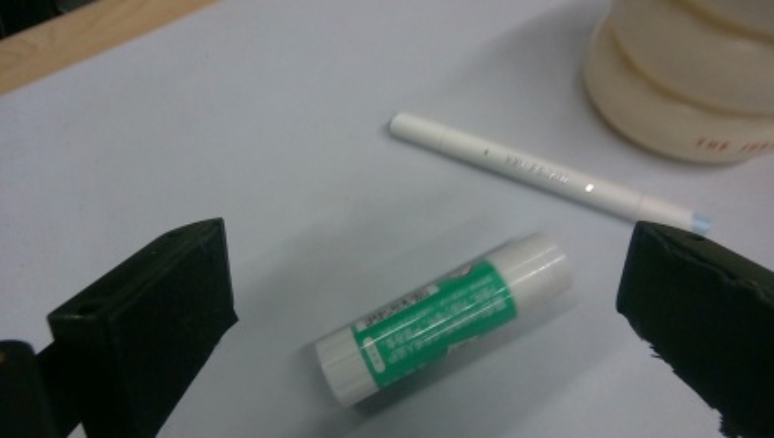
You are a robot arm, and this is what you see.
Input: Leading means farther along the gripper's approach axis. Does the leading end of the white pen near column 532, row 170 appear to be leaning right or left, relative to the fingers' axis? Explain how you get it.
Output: Ends: left column 390, row 122; right column 708, row 229
Axis, right to left (right, down, forward): (-0.89, -0.36, 0.27)
Fingers: (0.00, -0.30, 0.95)
Result: left
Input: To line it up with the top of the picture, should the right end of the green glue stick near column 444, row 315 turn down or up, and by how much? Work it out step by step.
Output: Ends: right column 562, row 250; left column 327, row 380
Result: turn it 29° down
